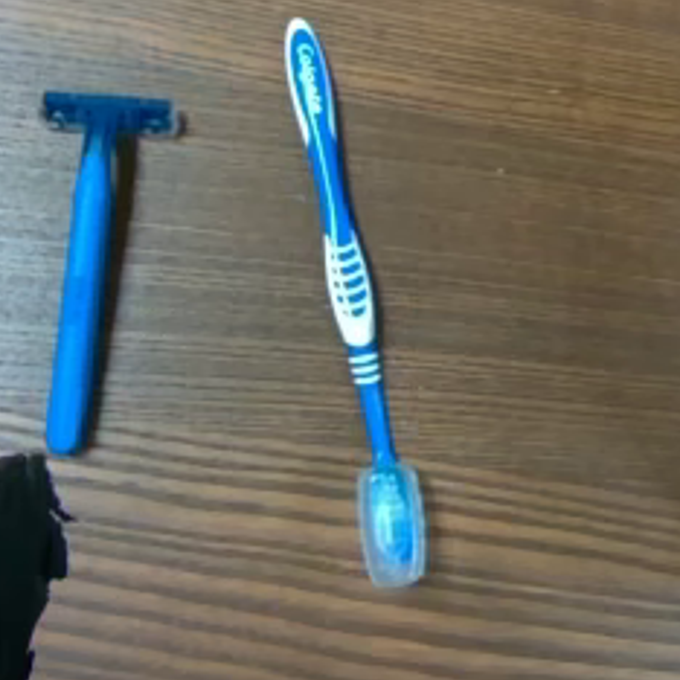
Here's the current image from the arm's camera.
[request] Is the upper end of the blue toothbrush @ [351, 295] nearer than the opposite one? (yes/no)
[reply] No.
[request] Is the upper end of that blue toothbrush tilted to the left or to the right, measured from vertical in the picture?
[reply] Left.
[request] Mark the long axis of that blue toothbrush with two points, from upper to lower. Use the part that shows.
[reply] [298, 20] and [407, 584]
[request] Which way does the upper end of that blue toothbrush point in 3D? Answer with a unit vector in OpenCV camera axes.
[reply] x=-0.20, y=-0.98, z=0.09
